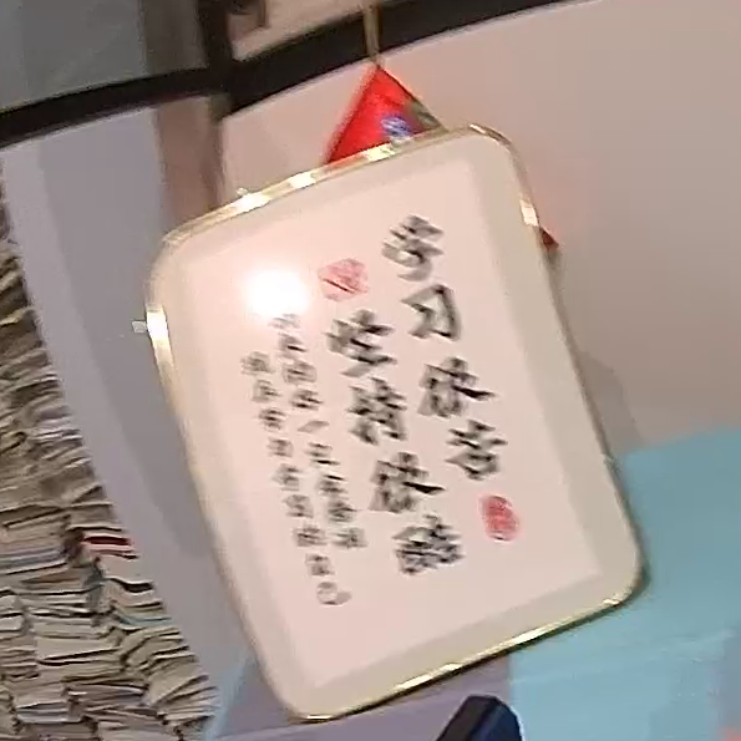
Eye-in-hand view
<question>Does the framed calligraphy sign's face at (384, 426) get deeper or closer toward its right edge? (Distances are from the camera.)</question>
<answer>Closer.</answer>
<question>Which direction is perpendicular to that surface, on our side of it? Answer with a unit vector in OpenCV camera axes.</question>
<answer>[-0.16, -0.15, -0.98]</answer>
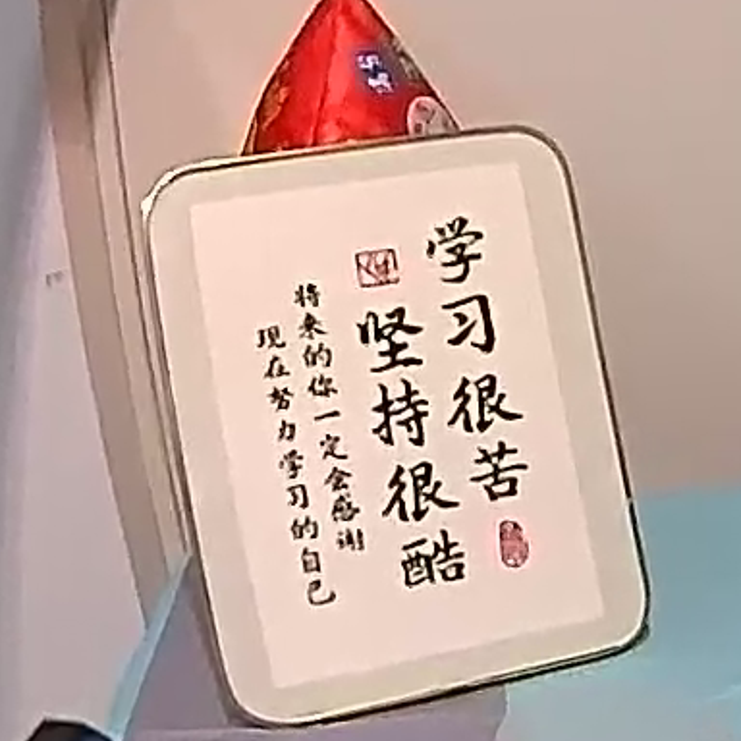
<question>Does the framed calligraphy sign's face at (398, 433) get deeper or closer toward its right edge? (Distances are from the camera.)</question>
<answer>Deeper.</answer>
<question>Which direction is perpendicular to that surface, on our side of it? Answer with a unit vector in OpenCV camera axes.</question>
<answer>[0.12, -0.12, -0.99]</answer>
